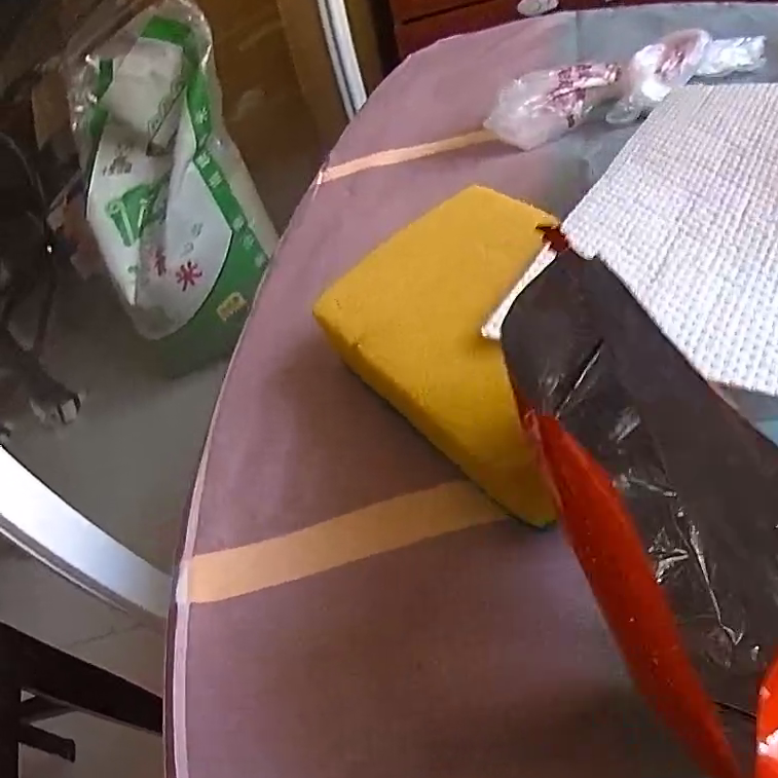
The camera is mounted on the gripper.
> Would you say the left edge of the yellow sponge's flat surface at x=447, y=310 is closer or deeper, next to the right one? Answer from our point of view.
deeper
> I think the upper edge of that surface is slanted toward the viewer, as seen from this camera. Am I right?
no
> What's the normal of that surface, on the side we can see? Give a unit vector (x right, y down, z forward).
x=-0.42, y=-0.61, z=-0.67
